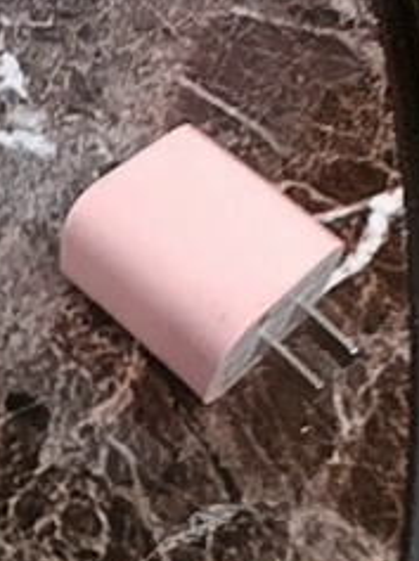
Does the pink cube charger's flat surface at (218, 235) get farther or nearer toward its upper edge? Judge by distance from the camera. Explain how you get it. Normal (right, down, forward): (0.20, -0.59, -0.78)
Result: farther
